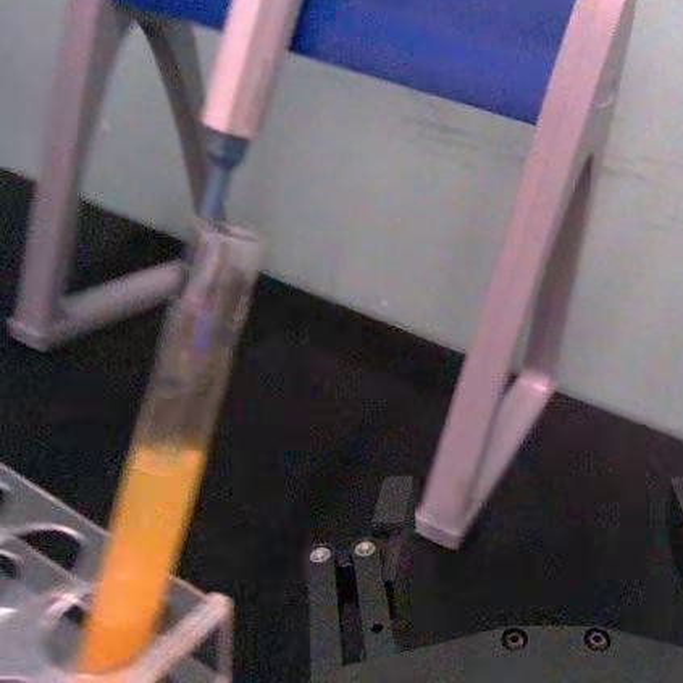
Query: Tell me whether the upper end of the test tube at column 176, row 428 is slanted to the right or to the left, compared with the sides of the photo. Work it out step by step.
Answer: Ends: upper column 232, row 226; lower column 108, row 672
Result: Right
